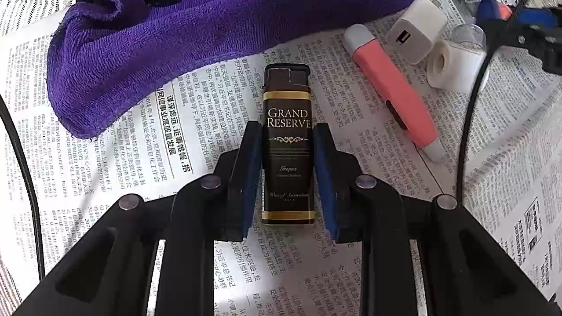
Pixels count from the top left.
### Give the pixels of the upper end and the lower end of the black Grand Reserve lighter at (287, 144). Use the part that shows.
(285, 63) and (290, 224)

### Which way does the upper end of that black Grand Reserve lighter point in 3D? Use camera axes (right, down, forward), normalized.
x=-0.02, y=-0.99, z=0.10

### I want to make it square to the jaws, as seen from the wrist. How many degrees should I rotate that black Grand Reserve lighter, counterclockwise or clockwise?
Turn it 2 degrees clockwise

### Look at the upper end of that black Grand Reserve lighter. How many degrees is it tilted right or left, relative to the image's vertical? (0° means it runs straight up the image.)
2 degrees left

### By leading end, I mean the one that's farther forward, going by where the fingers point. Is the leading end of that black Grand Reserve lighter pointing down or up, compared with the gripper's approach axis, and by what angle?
49 degrees up

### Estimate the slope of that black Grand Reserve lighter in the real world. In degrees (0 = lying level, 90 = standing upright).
3 degrees

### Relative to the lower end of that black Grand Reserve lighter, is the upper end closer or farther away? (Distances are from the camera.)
Farther away

